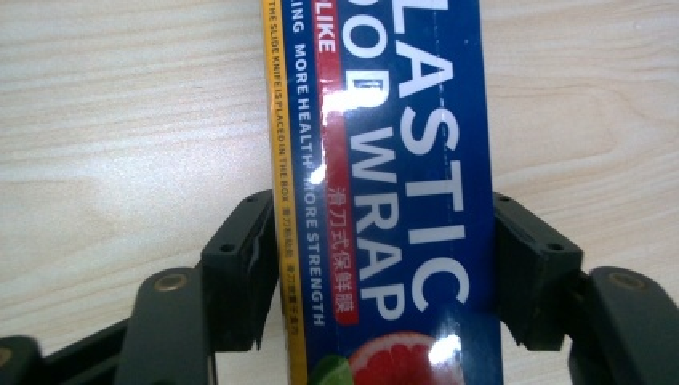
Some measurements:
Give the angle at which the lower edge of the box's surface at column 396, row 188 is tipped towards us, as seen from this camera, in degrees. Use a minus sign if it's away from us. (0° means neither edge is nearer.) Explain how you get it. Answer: Normal (right, down, forward): x=0.15, y=-0.04, z=-0.99
Result: 3
